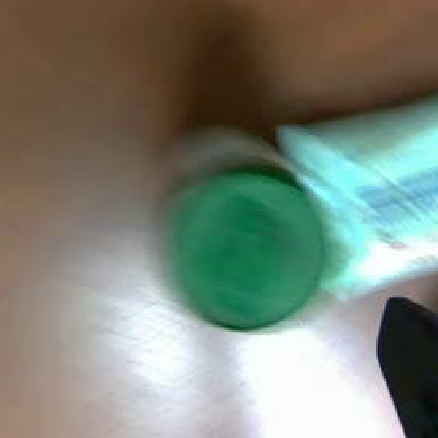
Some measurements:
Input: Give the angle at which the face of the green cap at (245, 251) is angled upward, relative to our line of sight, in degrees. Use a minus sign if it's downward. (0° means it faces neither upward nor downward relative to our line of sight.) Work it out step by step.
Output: Normal (right, down, forward): (0.08, 0.32, -0.94)
Result: -22
